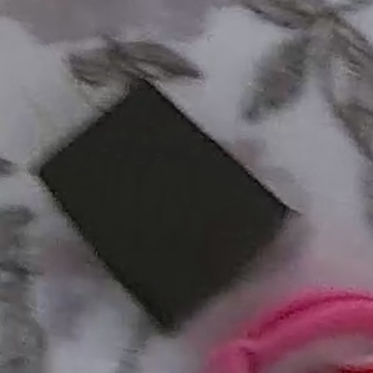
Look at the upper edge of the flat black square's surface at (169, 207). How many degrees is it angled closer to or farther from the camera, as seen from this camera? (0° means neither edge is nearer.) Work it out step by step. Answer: Normal (right, down, forward): x=-0.05, y=-0.26, z=-0.96
Result: 14° farther
